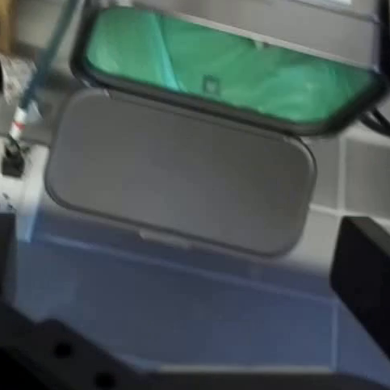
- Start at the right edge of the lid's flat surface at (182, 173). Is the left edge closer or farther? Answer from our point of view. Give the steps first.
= Normal (right, down, forward): (0.33, -0.24, -0.91)
Result: Closer.
